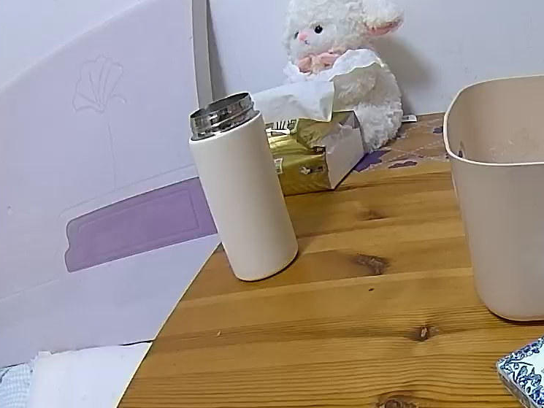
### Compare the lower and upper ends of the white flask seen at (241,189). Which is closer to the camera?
upper

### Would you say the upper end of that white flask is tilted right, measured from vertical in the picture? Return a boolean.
false

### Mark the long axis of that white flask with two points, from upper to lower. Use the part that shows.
(215,101) and (272,275)

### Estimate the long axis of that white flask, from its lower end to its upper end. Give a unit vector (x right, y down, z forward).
x=-0.32, y=-0.87, z=-0.38

